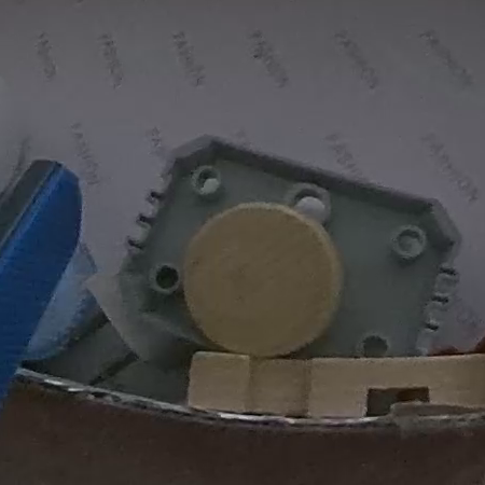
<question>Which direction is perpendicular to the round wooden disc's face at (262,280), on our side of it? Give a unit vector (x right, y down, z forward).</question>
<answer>x=-0.29, y=-0.01, z=-0.96</answer>
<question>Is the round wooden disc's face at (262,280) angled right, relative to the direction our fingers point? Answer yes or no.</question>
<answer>No.</answer>
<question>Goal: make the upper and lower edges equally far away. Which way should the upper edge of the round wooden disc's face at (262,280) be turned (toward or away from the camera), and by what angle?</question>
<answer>Turn it 3° away from the camera.</answer>
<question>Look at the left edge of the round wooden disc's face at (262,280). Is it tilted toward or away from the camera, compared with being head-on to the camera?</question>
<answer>Away.</answer>
